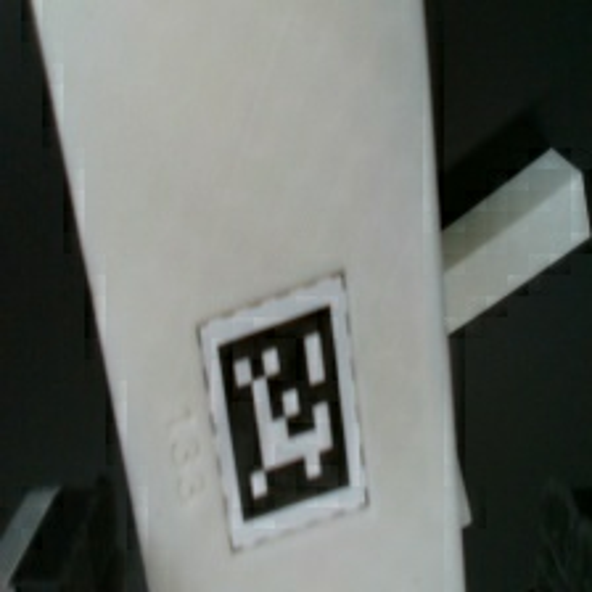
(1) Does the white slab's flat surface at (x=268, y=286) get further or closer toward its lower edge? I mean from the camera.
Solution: further
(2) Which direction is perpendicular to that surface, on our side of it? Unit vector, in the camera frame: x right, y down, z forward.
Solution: x=0.01, y=0.25, z=-0.97
